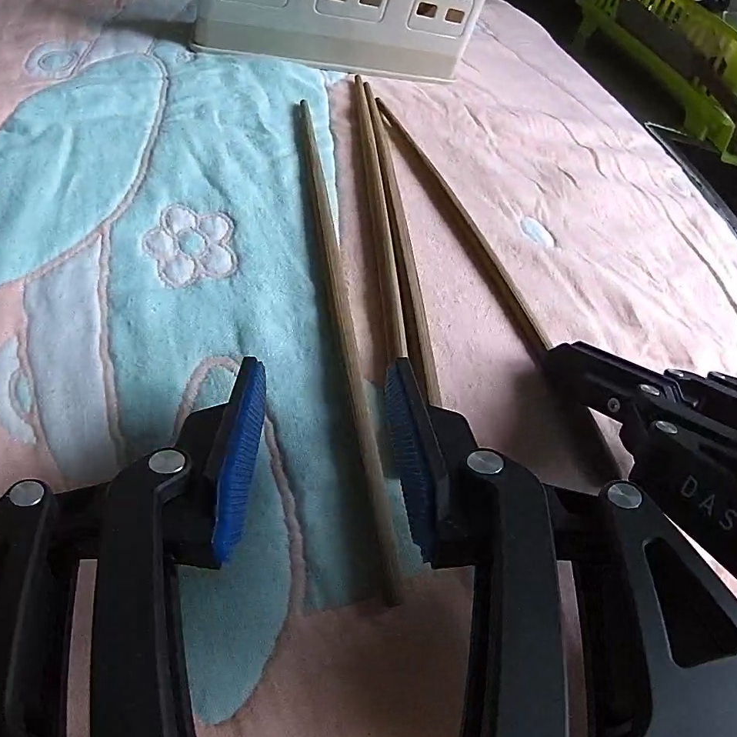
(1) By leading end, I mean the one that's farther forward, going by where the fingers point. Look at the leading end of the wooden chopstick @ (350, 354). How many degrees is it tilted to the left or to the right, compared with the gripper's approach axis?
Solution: to the left by 10°
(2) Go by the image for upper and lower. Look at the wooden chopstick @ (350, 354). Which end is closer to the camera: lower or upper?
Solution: the lower end
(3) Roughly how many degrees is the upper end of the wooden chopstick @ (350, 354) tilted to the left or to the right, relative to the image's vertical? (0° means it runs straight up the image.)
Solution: to the left by 11°
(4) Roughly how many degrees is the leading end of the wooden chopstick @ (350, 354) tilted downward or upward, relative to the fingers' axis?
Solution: upward by 36°
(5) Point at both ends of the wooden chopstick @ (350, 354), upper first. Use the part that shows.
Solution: (301, 101) and (398, 604)
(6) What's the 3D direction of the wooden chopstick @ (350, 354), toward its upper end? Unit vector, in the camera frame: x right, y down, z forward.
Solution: x=-0.19, y=-0.90, z=0.39
